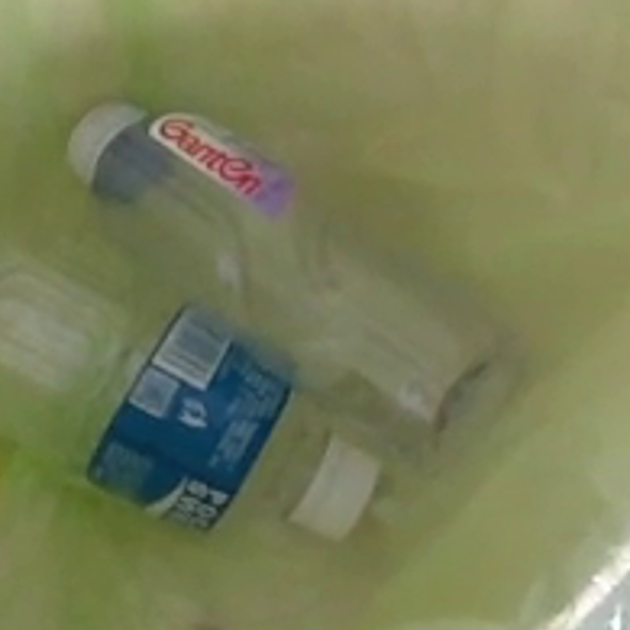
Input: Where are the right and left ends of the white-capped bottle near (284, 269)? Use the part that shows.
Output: (480, 420) and (86, 114)
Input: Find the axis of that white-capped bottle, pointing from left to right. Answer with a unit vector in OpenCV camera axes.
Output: (0.79, 0.61, -0.10)
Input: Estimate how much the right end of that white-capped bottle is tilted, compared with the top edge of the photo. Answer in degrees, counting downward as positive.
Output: 38
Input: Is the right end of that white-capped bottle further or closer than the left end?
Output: closer
